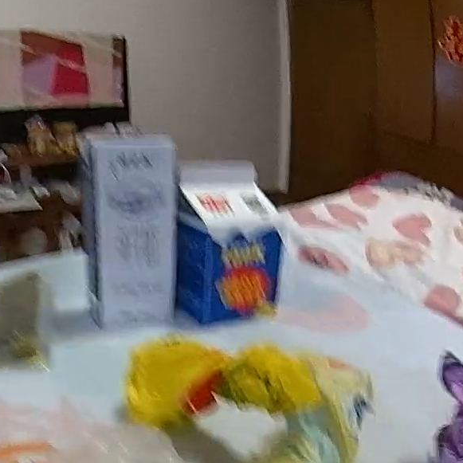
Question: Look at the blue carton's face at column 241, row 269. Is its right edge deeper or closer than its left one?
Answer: Deeper

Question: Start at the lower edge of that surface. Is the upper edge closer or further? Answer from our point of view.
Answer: Closer

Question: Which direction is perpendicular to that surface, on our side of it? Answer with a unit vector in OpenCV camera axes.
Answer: (0.62, 0.22, -0.76)

